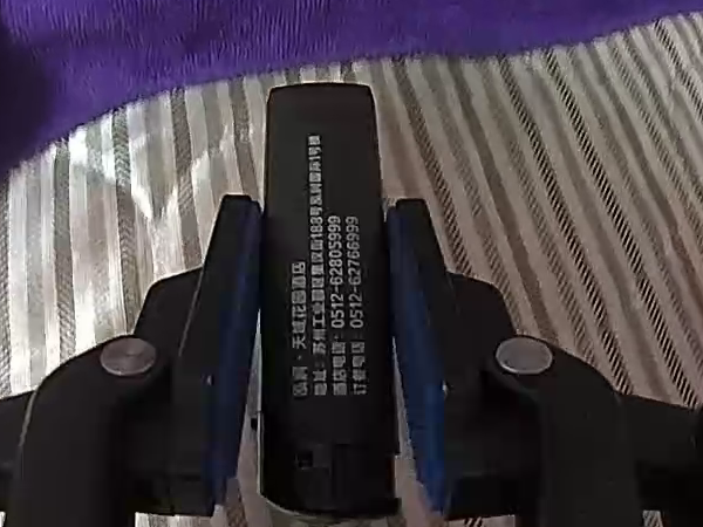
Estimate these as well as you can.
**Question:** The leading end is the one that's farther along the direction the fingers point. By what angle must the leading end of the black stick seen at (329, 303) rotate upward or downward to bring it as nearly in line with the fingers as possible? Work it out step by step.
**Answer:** Ends: upper (321, 82); lower (336, 521)
Axis, lower to upper (right, down, forward): [-0.04, -0.96, 0.28]
Fingers: [-0.05, -0.55, 0.83]
Result: turn it downward by 40 deg

